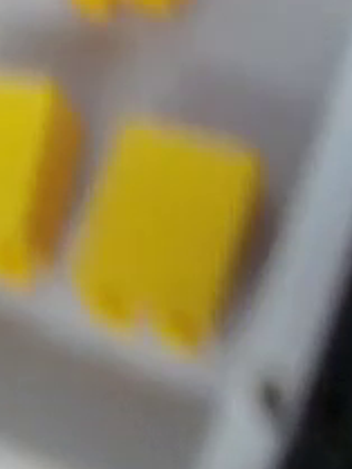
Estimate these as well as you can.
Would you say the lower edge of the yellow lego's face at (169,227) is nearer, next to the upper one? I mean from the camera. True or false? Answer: True.
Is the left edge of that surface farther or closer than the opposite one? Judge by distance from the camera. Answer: Farther.
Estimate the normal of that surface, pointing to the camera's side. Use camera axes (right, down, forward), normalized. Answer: [-0.15, -0.23, -0.96]
